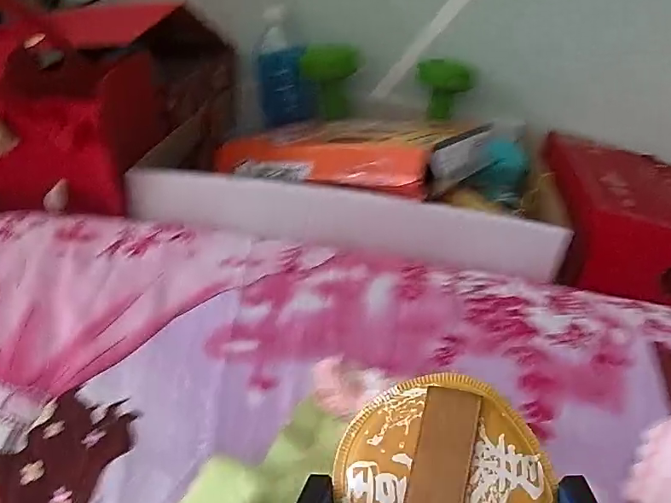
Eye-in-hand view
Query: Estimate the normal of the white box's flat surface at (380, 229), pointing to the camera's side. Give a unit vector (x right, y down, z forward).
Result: x=-0.14, y=0.34, z=-0.93
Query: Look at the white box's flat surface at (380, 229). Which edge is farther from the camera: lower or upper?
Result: lower
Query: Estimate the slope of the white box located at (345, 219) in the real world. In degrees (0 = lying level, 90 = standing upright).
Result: 1 deg
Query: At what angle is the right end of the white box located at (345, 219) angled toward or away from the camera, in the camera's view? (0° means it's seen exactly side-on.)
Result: 6 deg toward
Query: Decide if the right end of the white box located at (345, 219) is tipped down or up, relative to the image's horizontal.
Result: down
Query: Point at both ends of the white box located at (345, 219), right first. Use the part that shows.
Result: (566, 264) and (123, 190)
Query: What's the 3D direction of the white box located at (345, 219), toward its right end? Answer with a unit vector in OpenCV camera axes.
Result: x=0.98, y=0.17, z=-0.09
